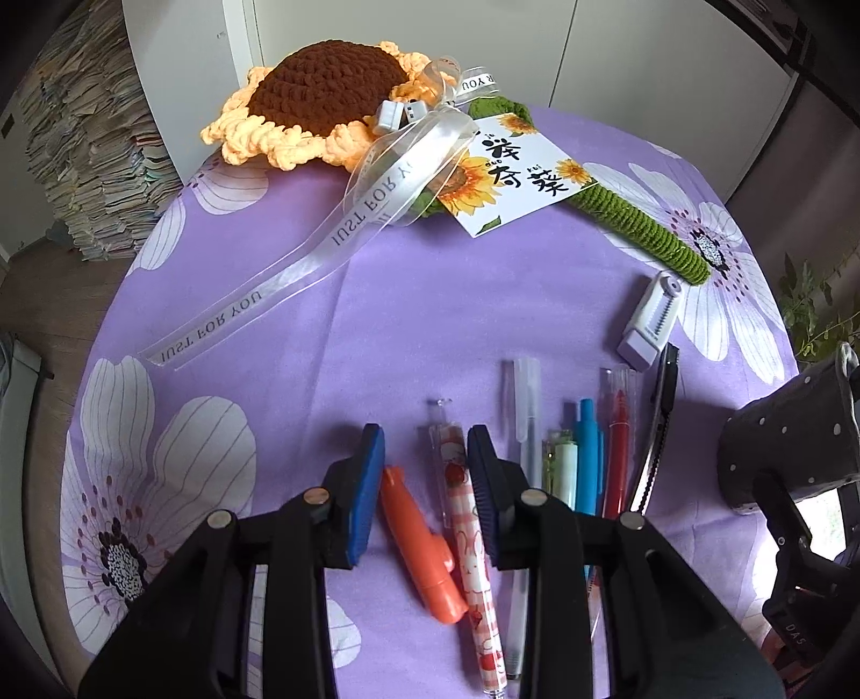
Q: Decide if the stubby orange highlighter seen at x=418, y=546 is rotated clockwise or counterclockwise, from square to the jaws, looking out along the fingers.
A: CCW
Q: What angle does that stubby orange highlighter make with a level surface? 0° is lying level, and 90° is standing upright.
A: 3°
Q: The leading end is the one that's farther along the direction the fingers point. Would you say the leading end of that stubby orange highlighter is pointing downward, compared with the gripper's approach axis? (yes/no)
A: no
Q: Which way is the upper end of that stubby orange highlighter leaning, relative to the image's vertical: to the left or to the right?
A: left
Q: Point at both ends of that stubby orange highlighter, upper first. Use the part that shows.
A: x=383, y=466 and x=456, y=623
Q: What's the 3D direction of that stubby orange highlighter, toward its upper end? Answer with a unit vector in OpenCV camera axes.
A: x=-0.40, y=-0.81, z=0.43
